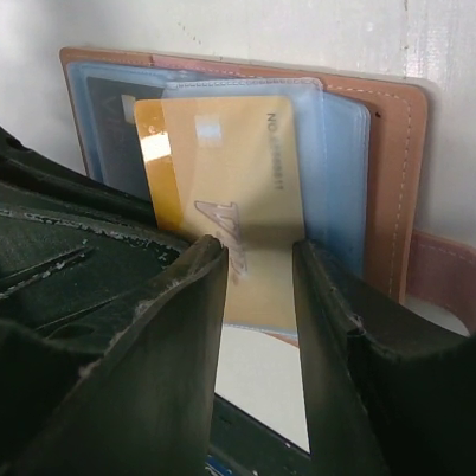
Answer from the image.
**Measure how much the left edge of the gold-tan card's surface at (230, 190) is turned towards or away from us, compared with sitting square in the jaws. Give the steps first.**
Normal (right, down, forward): (-0.42, 0.47, -0.78)
Line between the fingertips: (1.00, 0.01, -0.07)
Result: Away by 21 deg.

